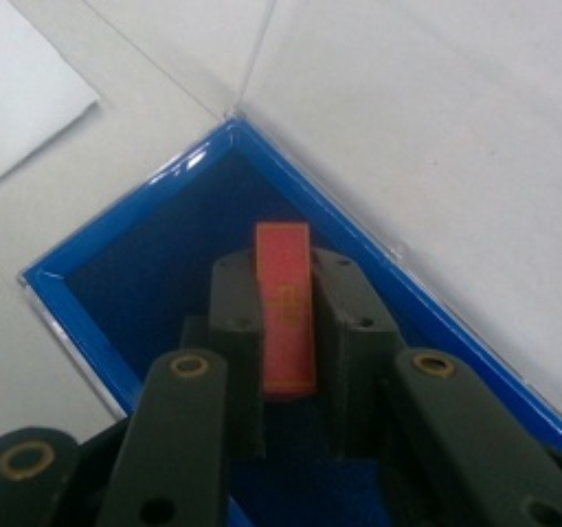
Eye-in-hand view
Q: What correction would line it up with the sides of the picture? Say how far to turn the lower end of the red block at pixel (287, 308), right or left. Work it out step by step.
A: Ends: lower (293, 398); upper (282, 222)
Result: Turn it 4° left.
